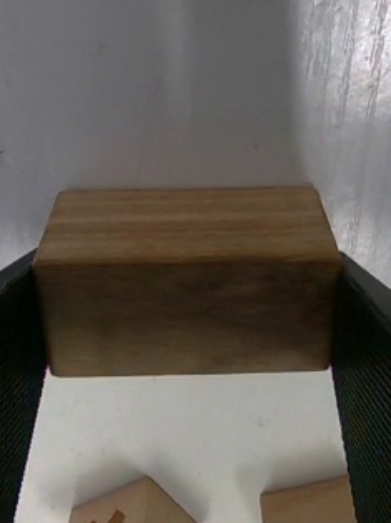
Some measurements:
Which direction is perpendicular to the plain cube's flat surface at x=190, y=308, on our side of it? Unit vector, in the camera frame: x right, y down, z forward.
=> (0.01, 0.54, -0.84)
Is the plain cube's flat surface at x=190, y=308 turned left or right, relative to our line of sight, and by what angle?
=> 0 degrees
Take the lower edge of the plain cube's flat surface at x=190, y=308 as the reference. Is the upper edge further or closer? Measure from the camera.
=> closer
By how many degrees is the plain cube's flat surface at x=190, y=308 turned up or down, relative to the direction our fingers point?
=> 24 degrees up
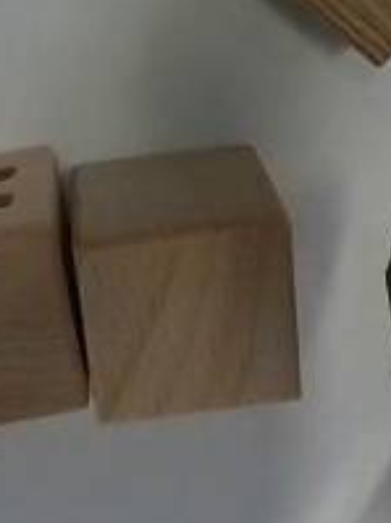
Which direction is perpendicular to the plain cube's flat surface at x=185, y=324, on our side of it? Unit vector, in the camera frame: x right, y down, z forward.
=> (0.14, 0.43, -0.89)
